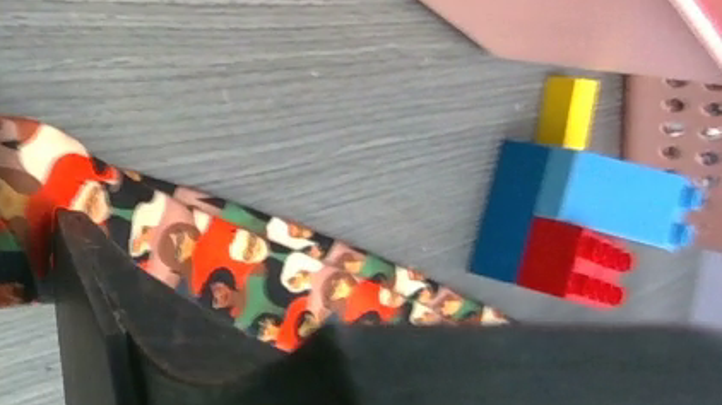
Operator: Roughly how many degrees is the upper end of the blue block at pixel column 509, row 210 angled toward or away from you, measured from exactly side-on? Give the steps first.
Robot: Ends: upper column 528, row 143; lower column 490, row 277
Axis, lower to upper (right, down, forward): x=0.26, y=-0.96, z=0.01
Result: 2° away
